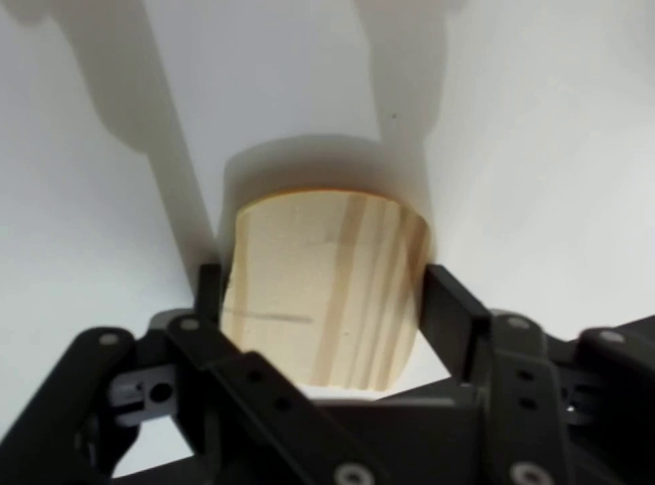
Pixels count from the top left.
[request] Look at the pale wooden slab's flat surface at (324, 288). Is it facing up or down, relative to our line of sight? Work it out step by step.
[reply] Normal (right, down, forward): (0.21, 0.32, -0.92)
Result: down
